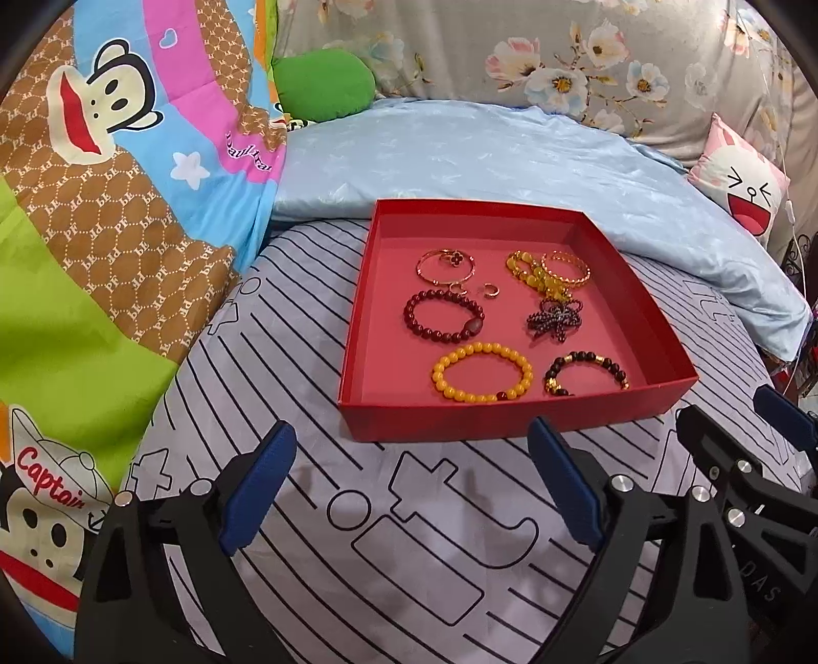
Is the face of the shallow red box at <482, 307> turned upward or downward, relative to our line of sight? upward
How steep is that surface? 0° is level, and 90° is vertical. 0 deg
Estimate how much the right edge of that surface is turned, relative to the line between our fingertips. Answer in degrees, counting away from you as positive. -2
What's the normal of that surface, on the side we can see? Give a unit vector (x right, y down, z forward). (-0.02, -0.67, -0.74)
